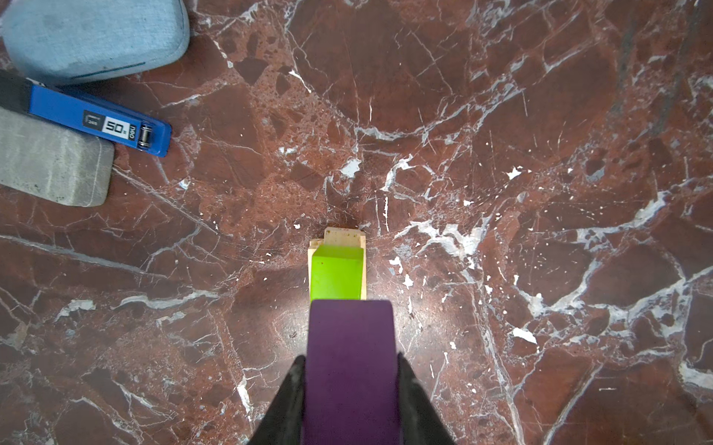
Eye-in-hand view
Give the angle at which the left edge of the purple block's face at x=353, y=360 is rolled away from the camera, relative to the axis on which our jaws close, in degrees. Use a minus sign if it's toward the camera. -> 3
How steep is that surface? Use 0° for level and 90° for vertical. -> 35 deg
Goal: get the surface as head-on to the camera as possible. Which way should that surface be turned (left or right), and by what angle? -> turn it right by 1 deg
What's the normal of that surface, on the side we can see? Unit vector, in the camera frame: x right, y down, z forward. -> (-0.02, -0.46, -0.89)
